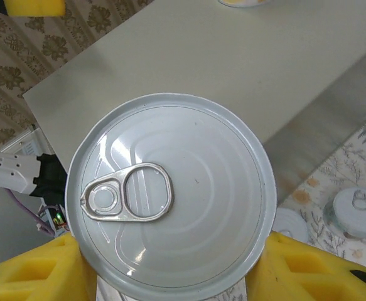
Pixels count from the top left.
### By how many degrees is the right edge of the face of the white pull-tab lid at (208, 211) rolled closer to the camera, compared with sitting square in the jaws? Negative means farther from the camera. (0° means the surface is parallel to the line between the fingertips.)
4

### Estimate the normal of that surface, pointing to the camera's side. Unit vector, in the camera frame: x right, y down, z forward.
[-0.01, -0.31, -0.95]

